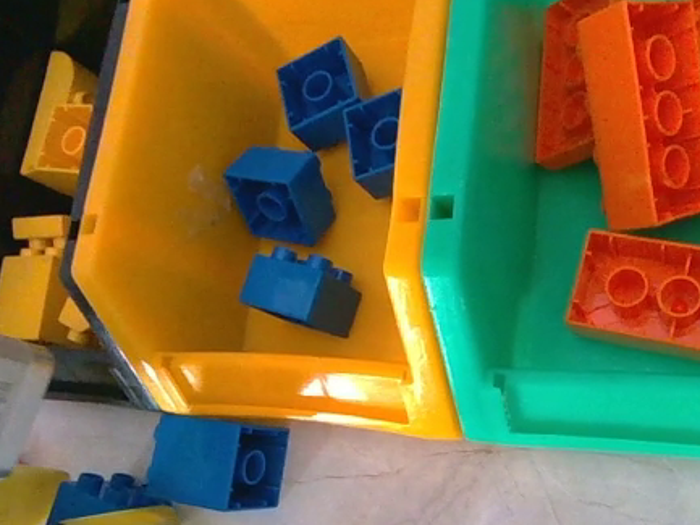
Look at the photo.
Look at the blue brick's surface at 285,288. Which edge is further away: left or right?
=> the left edge
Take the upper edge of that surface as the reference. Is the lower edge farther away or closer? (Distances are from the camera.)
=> closer
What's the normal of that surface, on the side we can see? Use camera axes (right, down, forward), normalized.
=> x=-0.46, y=-0.31, z=-0.83
